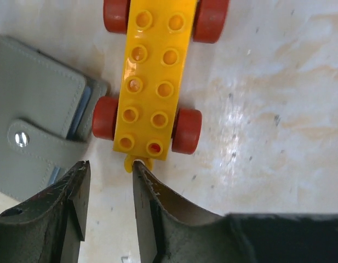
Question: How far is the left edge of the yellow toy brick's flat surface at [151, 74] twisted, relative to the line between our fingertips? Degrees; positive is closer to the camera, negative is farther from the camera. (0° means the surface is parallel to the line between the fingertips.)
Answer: -12

